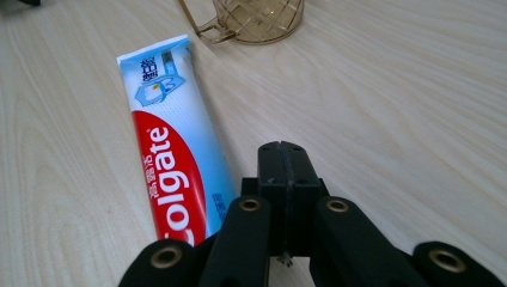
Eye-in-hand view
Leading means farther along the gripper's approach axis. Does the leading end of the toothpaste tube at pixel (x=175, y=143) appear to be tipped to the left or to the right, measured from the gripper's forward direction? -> left
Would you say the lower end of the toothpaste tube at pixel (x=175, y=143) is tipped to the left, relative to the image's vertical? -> nope
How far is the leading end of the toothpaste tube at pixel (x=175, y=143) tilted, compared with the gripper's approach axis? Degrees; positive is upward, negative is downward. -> 37
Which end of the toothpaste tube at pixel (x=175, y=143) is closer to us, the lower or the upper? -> lower
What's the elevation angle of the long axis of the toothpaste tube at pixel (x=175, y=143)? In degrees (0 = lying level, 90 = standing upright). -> 1 deg
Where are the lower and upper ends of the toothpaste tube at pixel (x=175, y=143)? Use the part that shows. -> (x=205, y=241) and (x=145, y=40)
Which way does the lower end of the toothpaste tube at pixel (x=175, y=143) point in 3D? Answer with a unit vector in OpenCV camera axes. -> (0.39, 0.75, -0.54)
